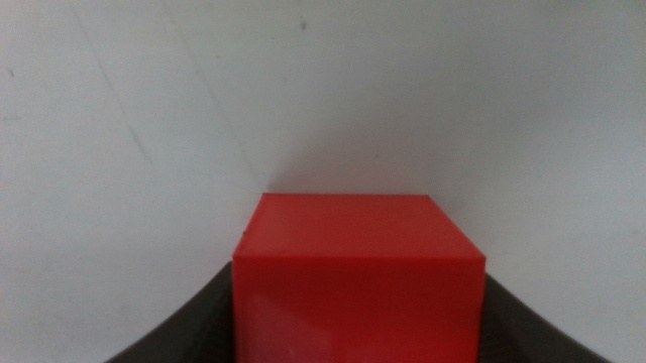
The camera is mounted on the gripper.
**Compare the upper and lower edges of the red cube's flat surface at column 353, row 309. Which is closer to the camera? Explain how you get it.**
Normal (right, down, forward): x=0.05, y=0.24, z=-0.97
Result: the upper edge

